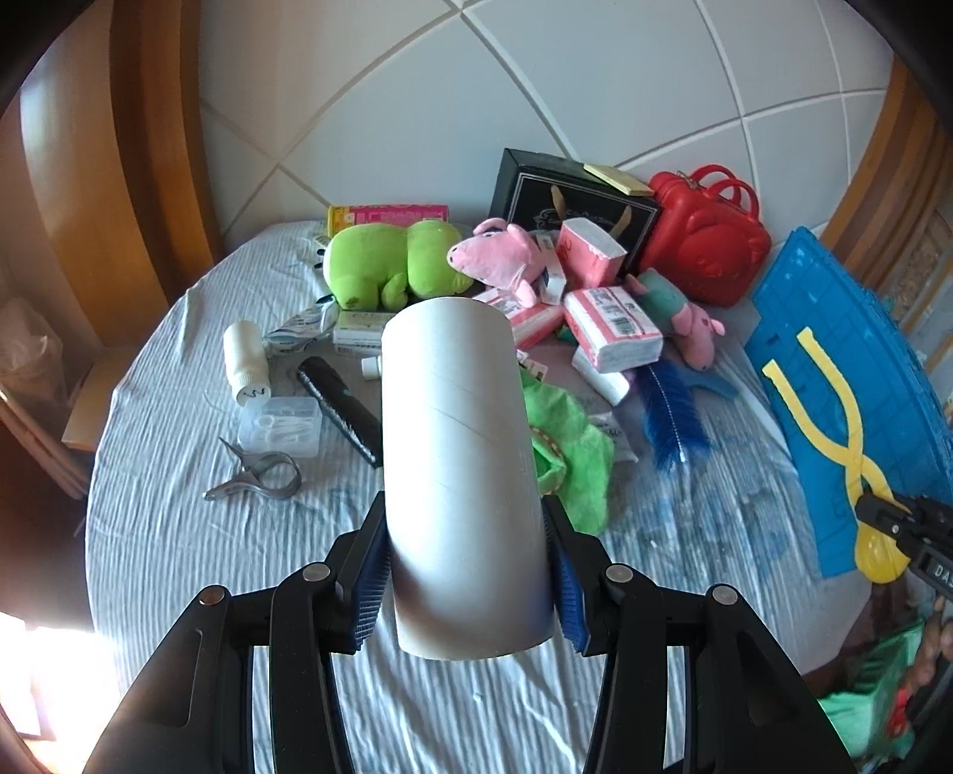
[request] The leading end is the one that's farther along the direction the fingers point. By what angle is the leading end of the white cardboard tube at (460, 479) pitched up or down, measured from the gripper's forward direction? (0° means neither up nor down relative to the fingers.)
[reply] up by 53°
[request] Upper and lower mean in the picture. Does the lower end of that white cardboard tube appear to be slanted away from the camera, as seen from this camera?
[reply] no
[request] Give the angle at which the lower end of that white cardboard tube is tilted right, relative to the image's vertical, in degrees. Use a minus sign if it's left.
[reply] 8
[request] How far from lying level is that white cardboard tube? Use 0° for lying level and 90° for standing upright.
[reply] 11°
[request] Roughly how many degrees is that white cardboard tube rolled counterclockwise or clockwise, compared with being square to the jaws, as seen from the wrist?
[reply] counterclockwise by 10°
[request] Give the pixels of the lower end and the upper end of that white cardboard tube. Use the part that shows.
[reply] (486, 657) and (436, 298)
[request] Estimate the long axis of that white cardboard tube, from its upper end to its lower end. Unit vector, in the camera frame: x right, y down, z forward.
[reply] x=0.15, y=0.90, z=-0.41
